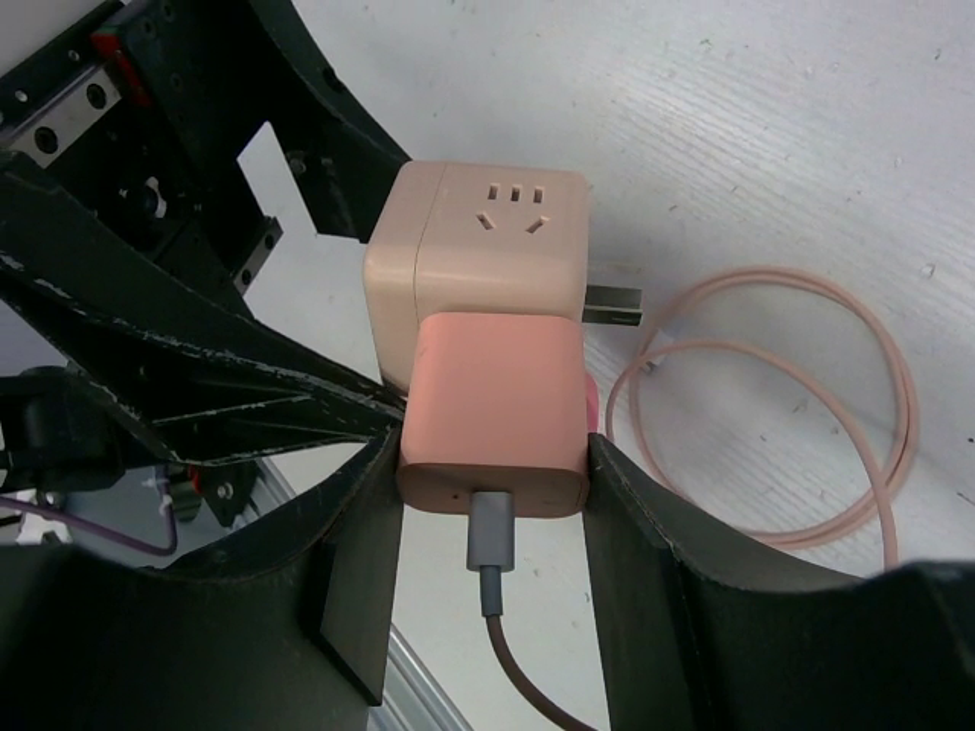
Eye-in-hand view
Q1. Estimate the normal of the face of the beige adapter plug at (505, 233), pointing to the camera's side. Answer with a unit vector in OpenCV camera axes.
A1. [0.00, -0.63, -0.78]

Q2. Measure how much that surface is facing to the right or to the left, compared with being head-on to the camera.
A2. 2° right

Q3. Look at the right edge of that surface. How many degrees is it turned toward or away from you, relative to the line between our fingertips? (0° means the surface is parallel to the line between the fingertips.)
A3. 1° away

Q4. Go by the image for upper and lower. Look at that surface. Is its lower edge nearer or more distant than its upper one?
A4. Nearer

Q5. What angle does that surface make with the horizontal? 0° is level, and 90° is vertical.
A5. 54°

